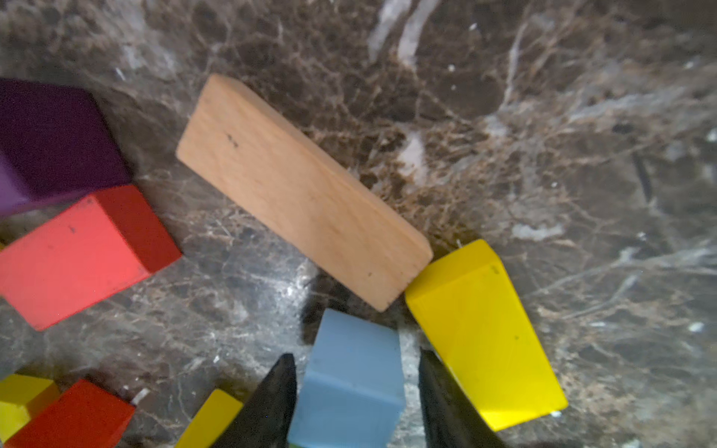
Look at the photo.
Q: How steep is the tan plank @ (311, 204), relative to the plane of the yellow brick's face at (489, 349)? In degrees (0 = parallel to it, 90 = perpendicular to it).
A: 0 deg
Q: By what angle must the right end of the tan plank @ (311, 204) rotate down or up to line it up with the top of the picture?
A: turn it 39 deg up
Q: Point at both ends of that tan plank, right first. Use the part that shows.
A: (412, 286) and (189, 105)
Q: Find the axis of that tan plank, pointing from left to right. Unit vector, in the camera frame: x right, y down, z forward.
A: [0.79, 0.60, 0.14]
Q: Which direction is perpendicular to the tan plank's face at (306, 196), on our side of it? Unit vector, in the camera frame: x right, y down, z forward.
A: [-0.08, 0.33, -0.94]
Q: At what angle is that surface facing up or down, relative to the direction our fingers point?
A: 7 deg up
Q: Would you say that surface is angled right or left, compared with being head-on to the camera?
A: left
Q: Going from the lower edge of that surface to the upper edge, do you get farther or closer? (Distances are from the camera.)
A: closer
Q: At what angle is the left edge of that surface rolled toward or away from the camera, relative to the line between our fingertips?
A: 5 deg away
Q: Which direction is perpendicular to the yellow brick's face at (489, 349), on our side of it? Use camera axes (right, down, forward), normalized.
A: [-0.08, 0.32, -0.94]
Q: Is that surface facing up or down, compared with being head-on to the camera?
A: down
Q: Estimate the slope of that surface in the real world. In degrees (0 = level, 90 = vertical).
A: 1 deg
